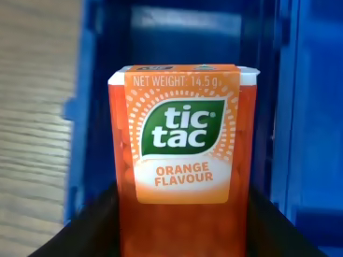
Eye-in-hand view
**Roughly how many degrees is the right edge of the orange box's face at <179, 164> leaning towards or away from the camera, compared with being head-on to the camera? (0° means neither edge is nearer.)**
Towards the camera by 1°

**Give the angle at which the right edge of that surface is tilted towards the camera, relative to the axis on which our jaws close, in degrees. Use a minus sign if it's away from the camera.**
-2

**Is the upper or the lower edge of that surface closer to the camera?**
The upper edge

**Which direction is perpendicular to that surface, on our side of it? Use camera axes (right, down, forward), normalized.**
[-0.05, 0.25, -0.97]

